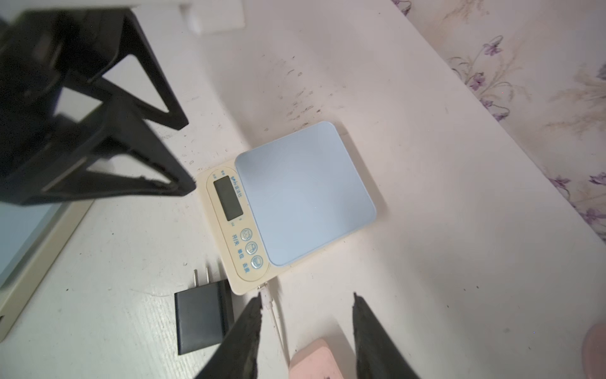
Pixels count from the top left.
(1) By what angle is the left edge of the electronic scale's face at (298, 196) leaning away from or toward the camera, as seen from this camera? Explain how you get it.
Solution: Normal (right, down, forward): [0.04, -0.28, -0.96]
Result: 1 degree toward
